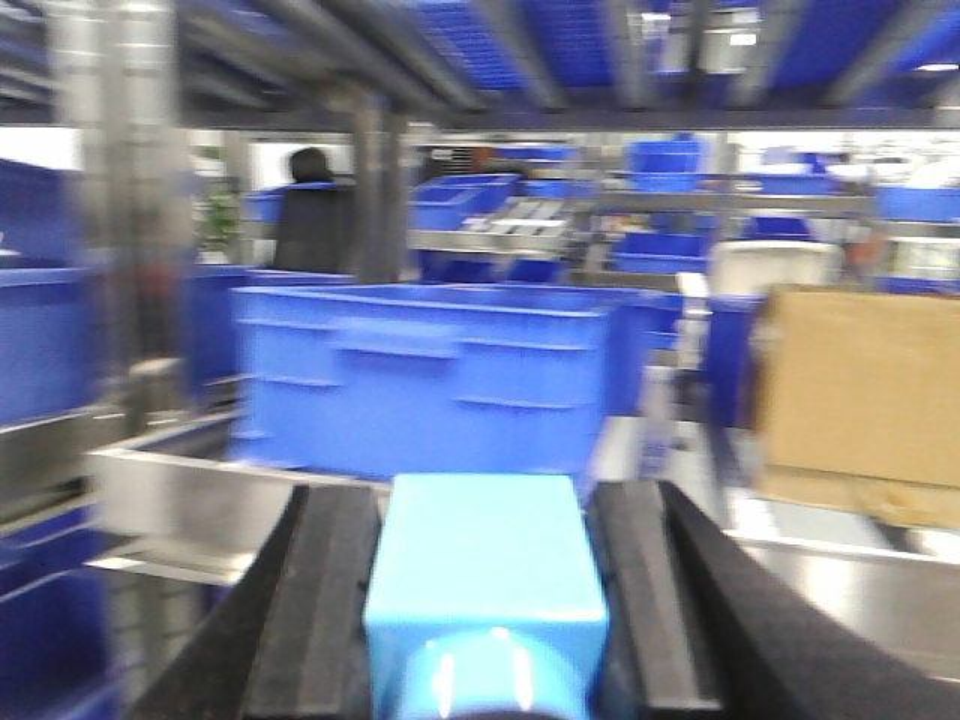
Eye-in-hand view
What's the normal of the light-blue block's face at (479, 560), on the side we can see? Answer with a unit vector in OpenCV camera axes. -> [0.04, -0.93, -0.37]
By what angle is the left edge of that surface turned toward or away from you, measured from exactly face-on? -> 4° toward
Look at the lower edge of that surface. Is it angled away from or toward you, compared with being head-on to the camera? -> toward
